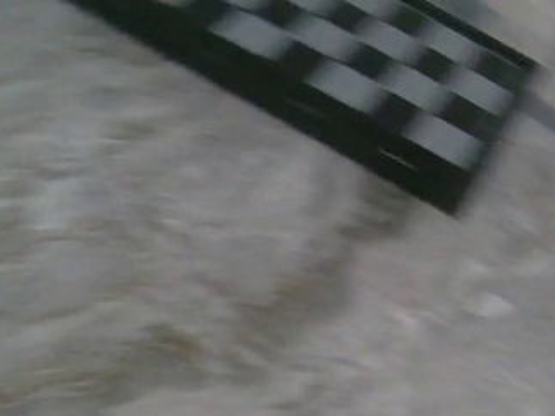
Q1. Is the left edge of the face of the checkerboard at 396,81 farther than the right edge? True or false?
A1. false

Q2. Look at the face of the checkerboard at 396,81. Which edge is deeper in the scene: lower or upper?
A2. upper

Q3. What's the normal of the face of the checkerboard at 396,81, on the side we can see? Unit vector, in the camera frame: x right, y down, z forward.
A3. x=0.20, y=-0.69, z=-0.69

